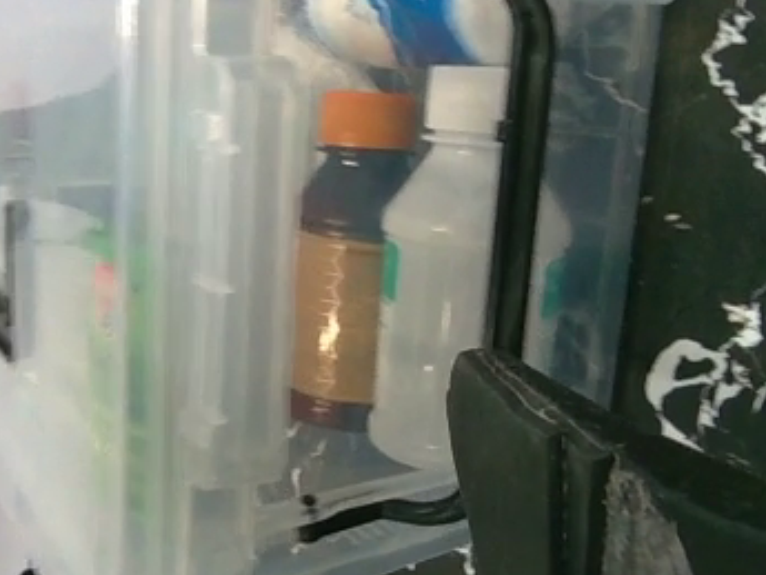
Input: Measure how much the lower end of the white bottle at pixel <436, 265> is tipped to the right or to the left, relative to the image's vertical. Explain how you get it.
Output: Ends: lower <397, 464>; upper <475, 64>
Result: 11° to the left
